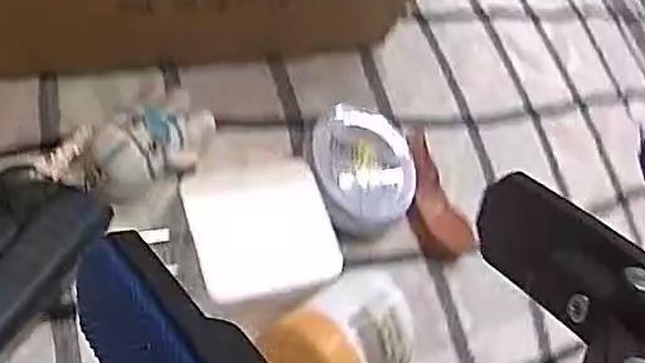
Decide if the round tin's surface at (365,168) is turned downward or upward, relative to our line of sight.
up
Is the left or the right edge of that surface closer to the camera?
left
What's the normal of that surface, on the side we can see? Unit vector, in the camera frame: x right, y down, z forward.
(0.46, -0.51, -0.73)
